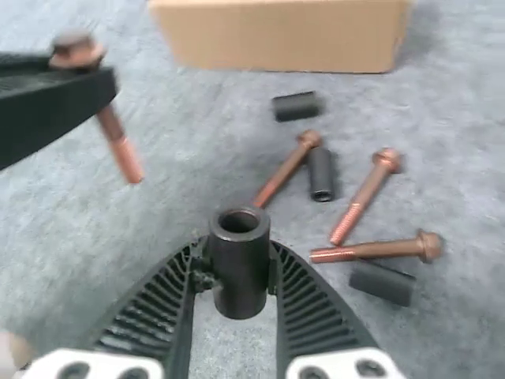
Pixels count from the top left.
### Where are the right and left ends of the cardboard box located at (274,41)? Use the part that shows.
(402,45) and (151,36)

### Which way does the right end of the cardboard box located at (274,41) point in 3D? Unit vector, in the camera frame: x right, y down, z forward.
x=0.98, y=0.11, z=-0.18

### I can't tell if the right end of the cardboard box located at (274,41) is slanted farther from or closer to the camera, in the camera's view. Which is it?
closer to the camera

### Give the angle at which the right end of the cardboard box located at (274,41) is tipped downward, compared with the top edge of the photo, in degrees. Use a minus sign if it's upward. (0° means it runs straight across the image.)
2

